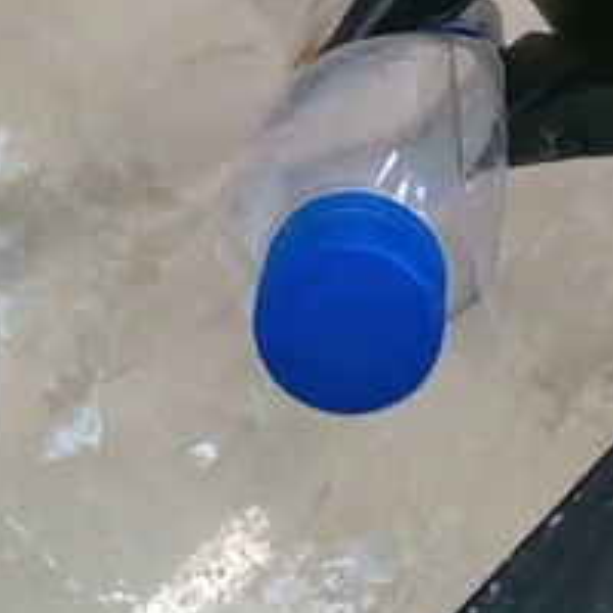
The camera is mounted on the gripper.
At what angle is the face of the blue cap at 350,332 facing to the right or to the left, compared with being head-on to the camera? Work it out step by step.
Normal (right, down, forward): (-0.03, 0.34, -0.94)
Result: 0°.
